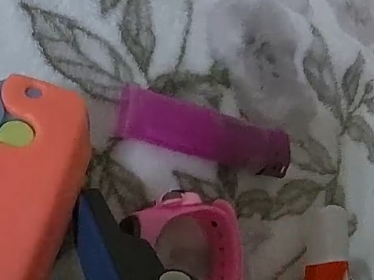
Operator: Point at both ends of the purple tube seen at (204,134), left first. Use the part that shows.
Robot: (117,108) and (290,160)
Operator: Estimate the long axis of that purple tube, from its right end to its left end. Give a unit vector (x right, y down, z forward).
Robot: x=-0.85, y=-0.24, z=-0.47
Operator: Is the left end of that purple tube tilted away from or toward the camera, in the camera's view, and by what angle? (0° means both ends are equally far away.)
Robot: 32 degrees toward.
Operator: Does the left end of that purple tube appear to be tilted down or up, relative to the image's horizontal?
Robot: Up.
